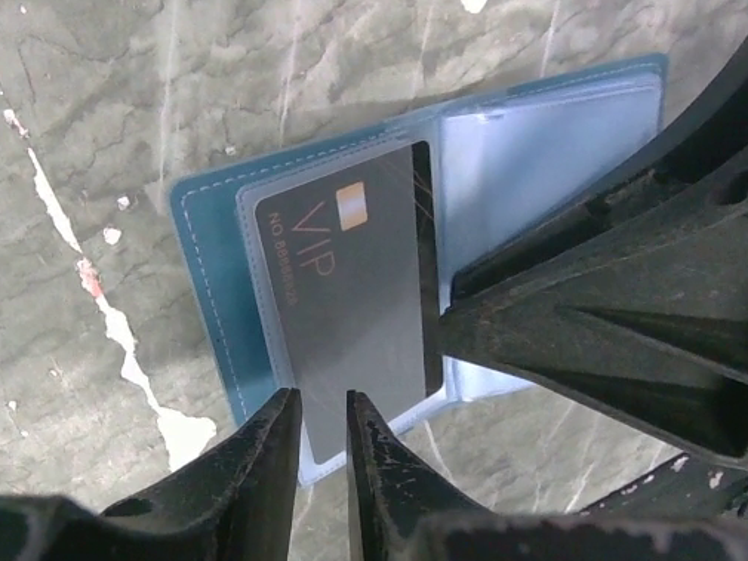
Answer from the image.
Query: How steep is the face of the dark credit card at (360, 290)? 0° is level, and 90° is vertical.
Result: 18°
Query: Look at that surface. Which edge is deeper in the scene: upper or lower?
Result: lower
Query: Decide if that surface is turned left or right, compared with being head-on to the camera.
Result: right
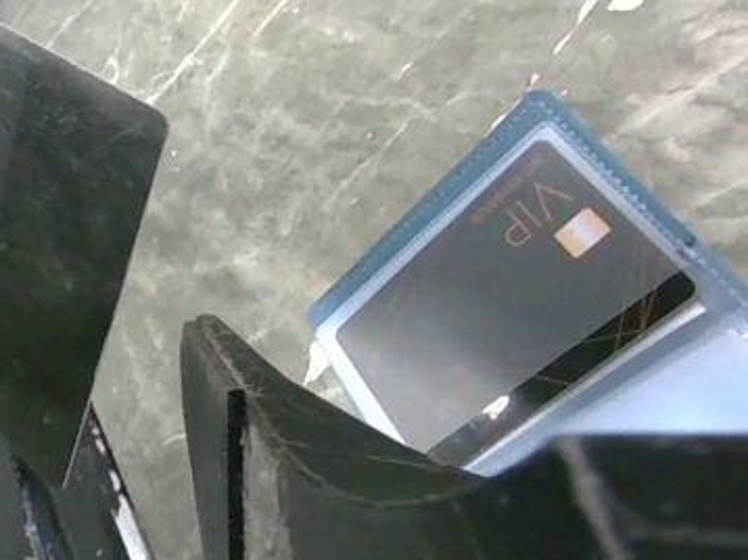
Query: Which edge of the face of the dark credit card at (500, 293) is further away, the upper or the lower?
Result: upper
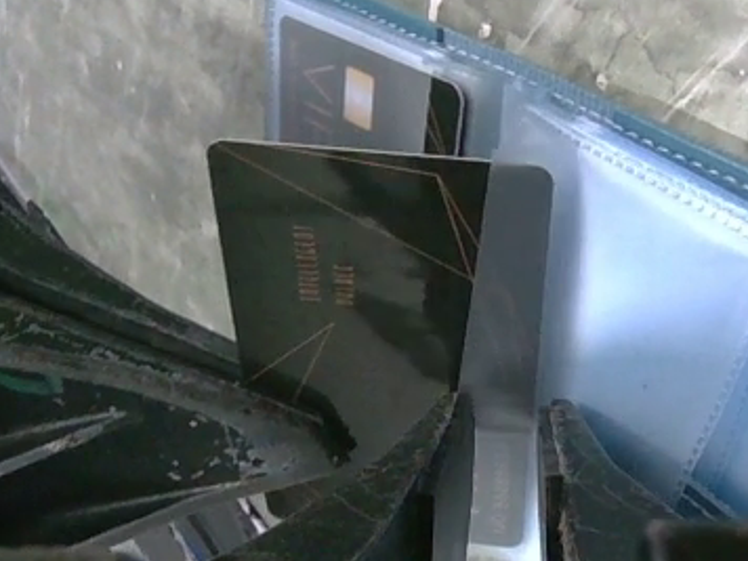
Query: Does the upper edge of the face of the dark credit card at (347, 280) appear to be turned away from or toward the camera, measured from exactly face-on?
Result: toward
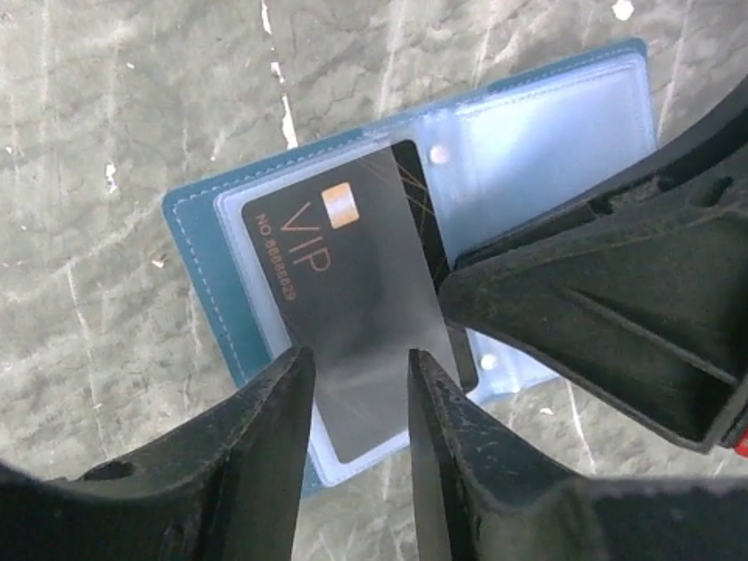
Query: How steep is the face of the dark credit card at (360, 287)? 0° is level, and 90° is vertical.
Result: 1°
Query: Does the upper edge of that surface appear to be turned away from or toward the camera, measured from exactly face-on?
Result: toward
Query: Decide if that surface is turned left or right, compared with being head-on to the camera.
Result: right
